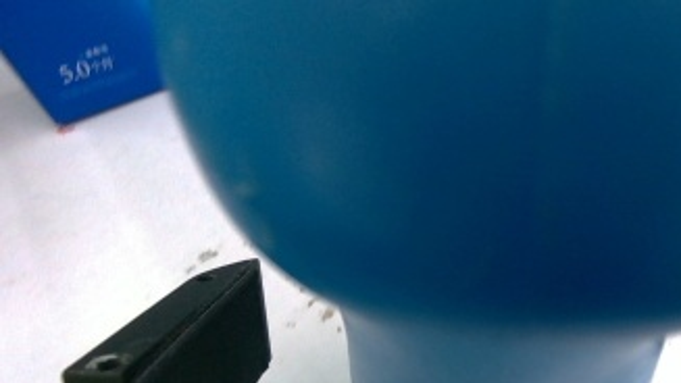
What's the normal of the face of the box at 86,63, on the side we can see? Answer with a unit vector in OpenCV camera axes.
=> (0.55, 0.40, -0.73)
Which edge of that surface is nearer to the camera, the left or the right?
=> left
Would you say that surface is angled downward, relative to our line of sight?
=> yep
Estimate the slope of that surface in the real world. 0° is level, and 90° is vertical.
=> 88°
